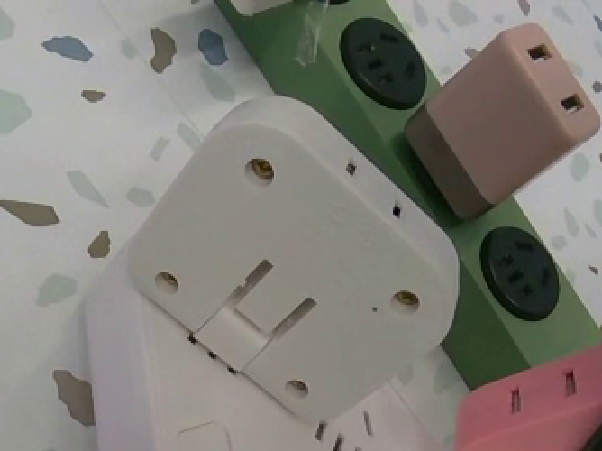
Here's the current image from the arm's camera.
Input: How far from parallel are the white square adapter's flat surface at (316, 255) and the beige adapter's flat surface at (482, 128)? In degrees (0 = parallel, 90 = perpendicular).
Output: 26°
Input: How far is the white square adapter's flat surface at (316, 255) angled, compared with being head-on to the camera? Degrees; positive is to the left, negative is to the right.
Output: 14
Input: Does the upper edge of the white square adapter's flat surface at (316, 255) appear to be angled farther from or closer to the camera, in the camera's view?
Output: closer
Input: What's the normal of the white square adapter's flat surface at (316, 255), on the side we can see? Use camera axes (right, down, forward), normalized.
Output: x=-0.22, y=0.48, z=-0.85
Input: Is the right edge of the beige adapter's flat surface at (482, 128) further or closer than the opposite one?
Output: closer
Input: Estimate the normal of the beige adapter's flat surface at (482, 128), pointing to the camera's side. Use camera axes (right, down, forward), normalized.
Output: x=-0.60, y=0.28, z=-0.75
